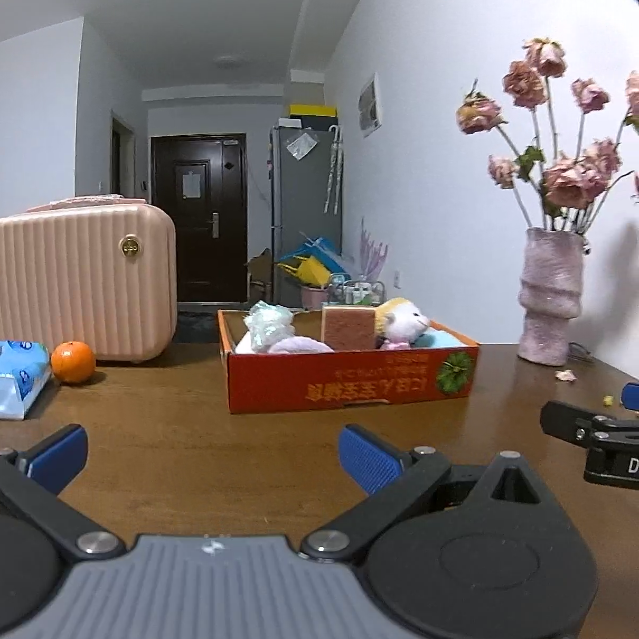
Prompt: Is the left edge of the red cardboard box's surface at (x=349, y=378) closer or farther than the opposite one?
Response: closer

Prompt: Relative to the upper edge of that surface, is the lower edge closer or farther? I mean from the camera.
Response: farther

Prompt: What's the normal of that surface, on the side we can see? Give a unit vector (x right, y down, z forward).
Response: (0.28, 0.27, -0.92)

